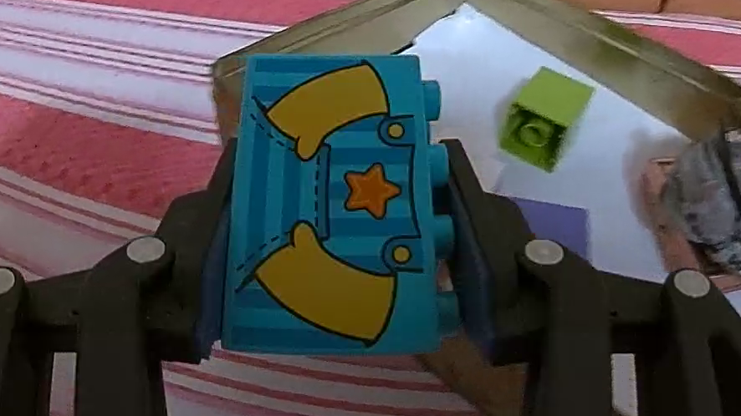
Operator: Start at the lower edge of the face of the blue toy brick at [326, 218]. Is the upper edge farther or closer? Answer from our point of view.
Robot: farther
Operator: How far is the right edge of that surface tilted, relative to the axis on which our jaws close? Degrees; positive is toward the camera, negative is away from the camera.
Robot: 0
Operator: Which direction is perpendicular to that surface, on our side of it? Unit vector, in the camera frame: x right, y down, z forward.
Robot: (0.05, -0.32, -0.95)
